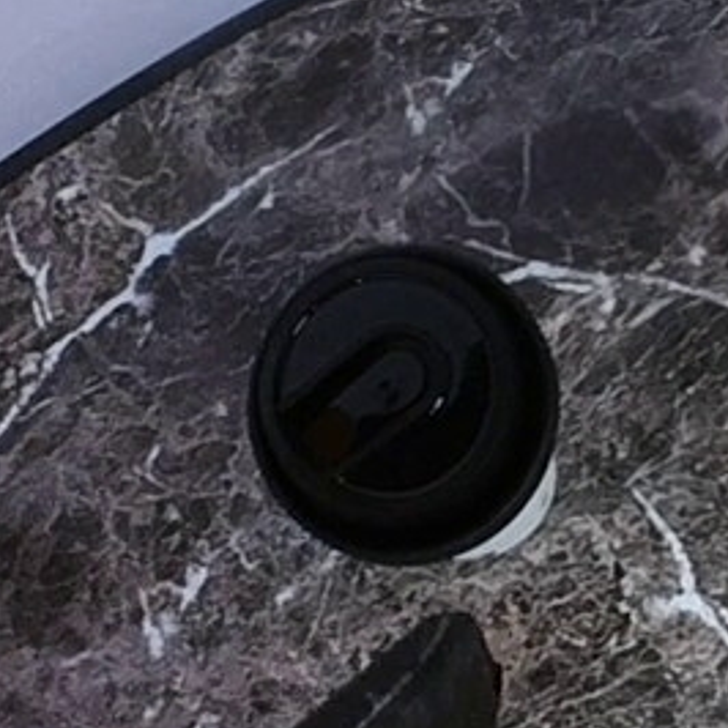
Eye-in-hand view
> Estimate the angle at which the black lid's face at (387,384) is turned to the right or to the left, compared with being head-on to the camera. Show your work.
Normal (right, down, forward): (-0.26, -0.30, -0.92)
Result: 14 deg left
